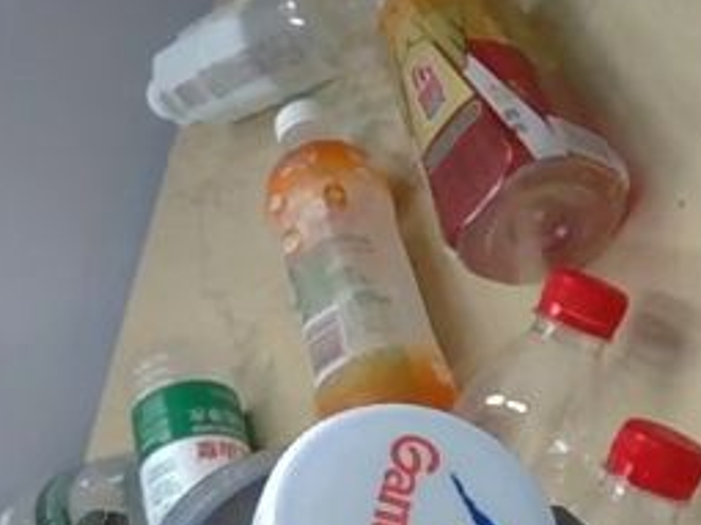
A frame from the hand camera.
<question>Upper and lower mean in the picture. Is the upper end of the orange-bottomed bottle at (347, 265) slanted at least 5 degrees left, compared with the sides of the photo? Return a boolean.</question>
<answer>True</answer>
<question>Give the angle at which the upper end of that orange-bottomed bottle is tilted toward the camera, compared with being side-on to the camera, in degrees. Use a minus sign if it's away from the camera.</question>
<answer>-42</answer>
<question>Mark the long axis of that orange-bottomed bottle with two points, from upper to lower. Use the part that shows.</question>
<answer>(299, 100) and (394, 425)</answer>
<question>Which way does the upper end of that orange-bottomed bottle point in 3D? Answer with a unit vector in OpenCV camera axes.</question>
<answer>x=-0.22, y=-0.73, z=0.65</answer>
